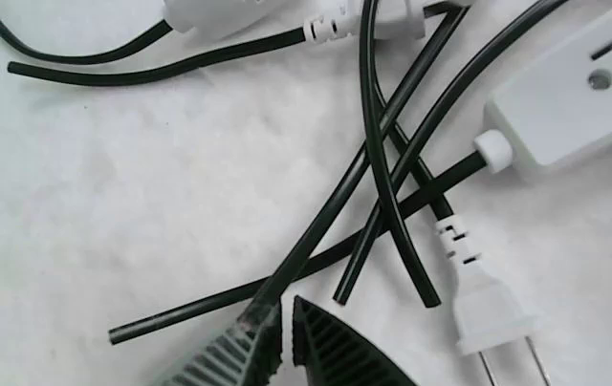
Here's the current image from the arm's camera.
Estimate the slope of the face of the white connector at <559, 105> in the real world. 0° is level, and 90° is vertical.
2°
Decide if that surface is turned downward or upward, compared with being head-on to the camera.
upward
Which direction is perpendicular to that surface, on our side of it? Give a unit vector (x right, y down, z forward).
(-0.33, -0.22, -0.92)
